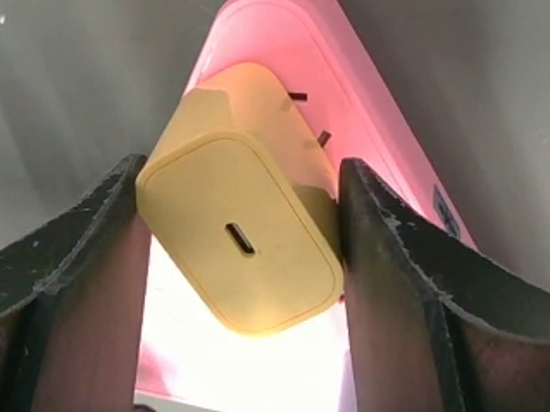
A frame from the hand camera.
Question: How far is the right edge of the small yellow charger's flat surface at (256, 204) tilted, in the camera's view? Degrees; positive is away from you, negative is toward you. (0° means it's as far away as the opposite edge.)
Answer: -4

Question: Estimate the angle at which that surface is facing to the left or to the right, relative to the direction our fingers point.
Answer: To the left by 4 deg.

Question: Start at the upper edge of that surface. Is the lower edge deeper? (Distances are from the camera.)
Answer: Yes.

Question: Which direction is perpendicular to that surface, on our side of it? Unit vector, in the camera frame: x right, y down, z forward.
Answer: x=-0.04, y=0.52, z=-0.85

